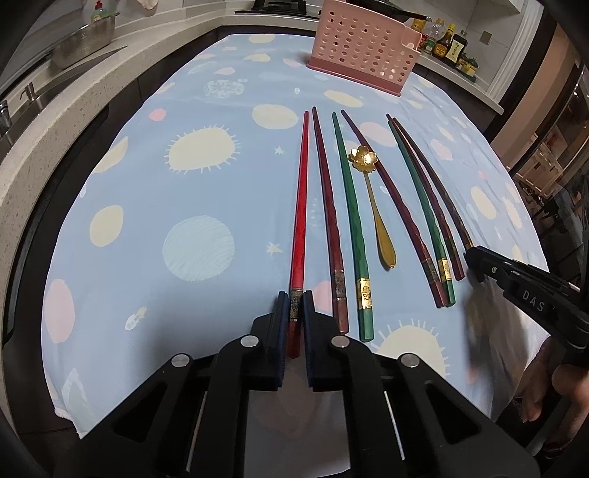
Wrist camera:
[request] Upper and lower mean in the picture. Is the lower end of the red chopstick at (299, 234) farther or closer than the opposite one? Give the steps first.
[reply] Ends: lower (291, 358); upper (306, 110)
Axis, upper to lower (right, down, forward): [-0.06, 0.87, -0.50]
Result: Closer
